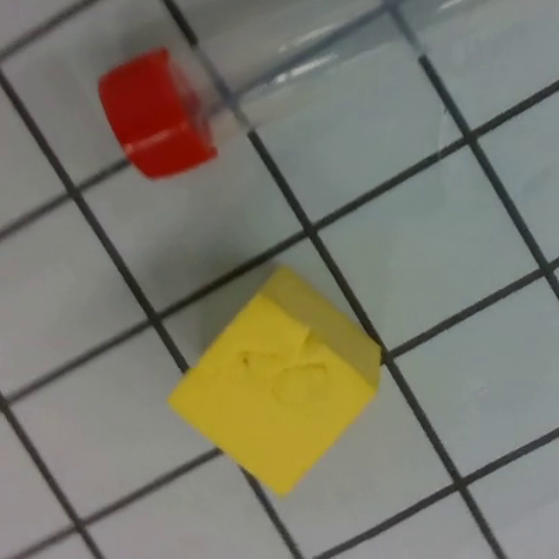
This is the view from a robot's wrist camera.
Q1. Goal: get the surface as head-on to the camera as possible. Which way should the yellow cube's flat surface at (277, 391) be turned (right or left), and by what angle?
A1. turn it 10° right

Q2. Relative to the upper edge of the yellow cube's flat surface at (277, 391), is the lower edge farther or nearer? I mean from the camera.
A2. farther

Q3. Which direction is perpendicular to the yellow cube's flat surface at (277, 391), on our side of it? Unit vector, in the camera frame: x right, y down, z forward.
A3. x=-0.17, y=0.13, z=-0.98

